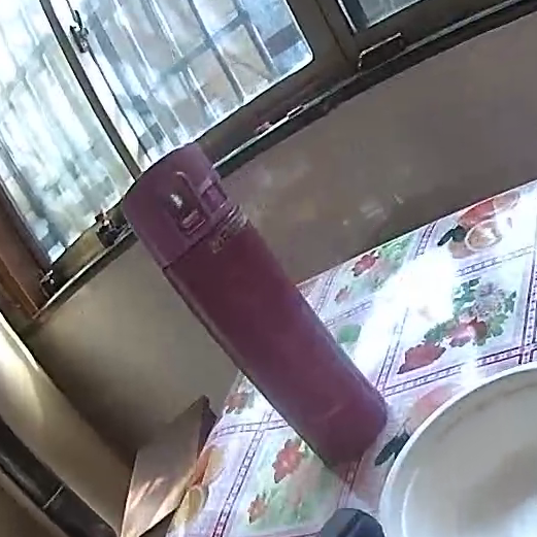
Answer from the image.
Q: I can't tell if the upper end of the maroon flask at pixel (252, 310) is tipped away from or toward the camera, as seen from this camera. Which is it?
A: Toward
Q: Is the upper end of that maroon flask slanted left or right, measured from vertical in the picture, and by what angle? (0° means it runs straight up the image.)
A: 37° left
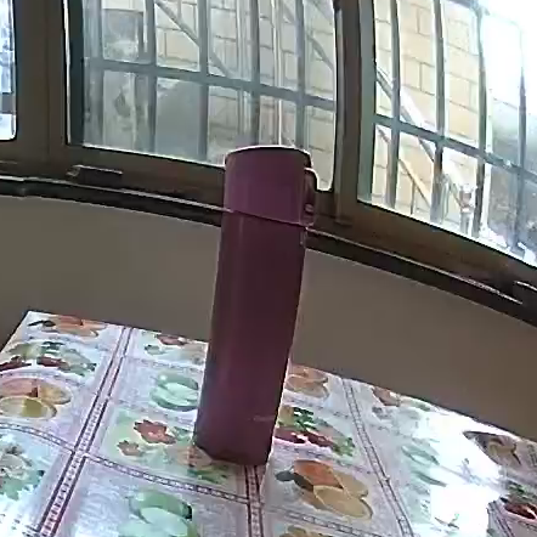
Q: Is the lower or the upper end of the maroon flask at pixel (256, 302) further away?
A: Lower
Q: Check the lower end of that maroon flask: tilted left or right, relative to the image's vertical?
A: Left
